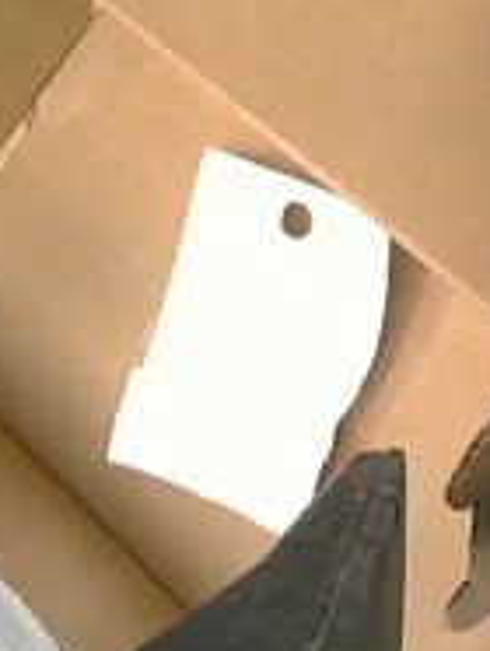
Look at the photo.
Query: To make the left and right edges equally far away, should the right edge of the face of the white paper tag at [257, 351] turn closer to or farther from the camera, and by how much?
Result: Turn it farther from the camera by 28 deg.
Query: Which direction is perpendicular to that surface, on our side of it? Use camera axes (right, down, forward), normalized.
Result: (-0.48, -0.10, -0.87)
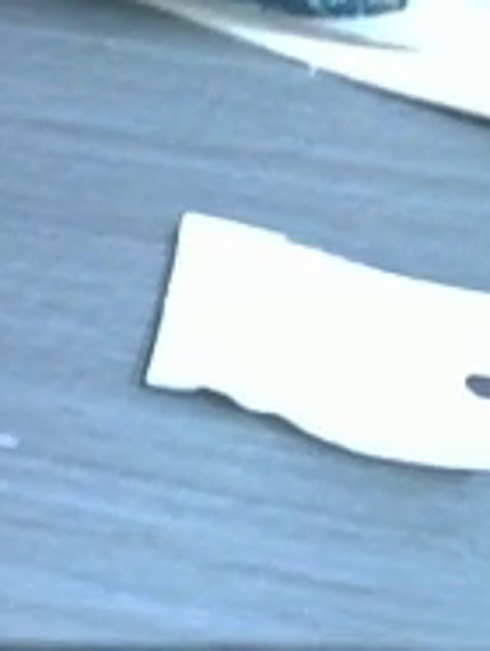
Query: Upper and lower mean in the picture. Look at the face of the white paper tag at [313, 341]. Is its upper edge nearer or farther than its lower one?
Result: Farther.
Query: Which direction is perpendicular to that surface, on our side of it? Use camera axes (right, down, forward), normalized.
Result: (0.29, -0.59, -0.75)
